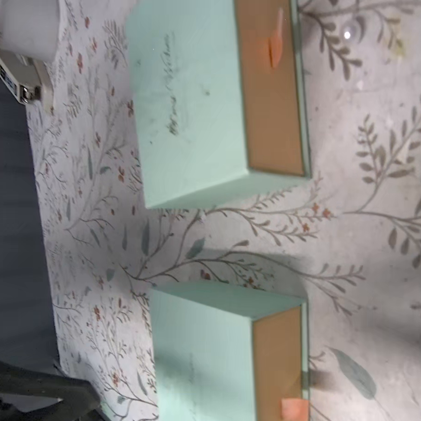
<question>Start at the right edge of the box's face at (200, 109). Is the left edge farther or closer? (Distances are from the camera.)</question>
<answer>Farther.</answer>
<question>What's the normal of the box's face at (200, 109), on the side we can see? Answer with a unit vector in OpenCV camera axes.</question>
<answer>(-0.84, 0.00, -0.54)</answer>
